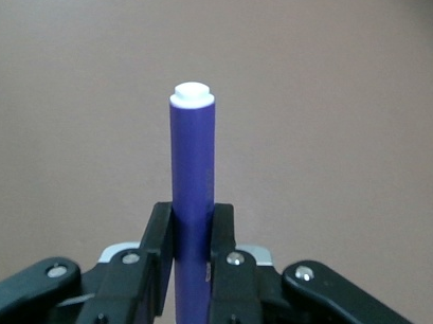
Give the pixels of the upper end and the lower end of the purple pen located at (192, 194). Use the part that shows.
(192, 83) and (193, 323)
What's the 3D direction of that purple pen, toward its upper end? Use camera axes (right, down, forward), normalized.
[0.01, -0.90, -0.43]
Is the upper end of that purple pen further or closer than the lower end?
closer
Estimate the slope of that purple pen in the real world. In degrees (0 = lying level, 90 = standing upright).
47 degrees
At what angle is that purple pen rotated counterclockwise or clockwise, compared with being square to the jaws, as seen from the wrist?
clockwise by 2 degrees
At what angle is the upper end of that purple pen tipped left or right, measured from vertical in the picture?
0 degrees
